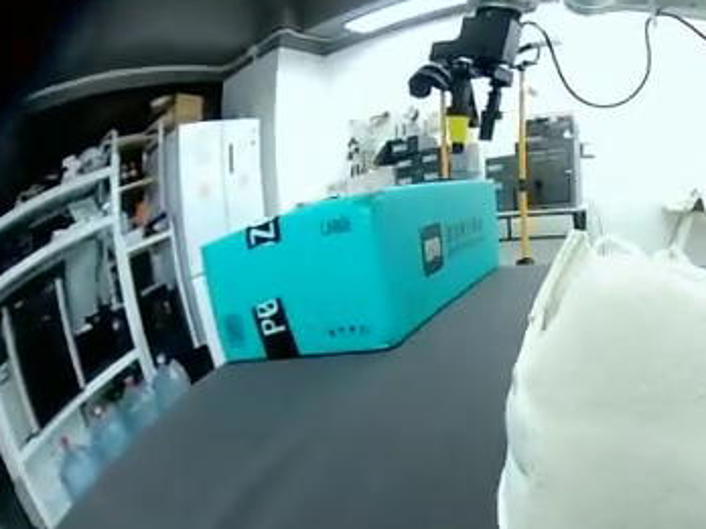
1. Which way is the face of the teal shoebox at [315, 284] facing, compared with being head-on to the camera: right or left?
Left
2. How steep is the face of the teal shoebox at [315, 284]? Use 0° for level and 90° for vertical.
89°
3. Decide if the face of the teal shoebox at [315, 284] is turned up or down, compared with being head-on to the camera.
Down
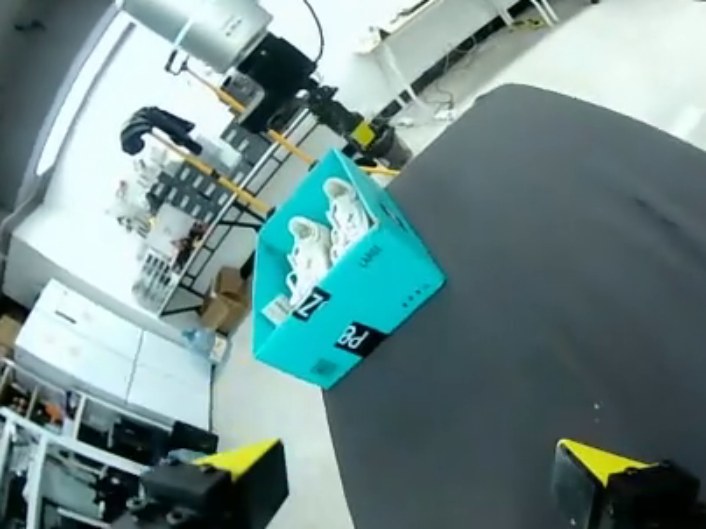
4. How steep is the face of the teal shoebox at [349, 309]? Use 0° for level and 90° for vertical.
89°
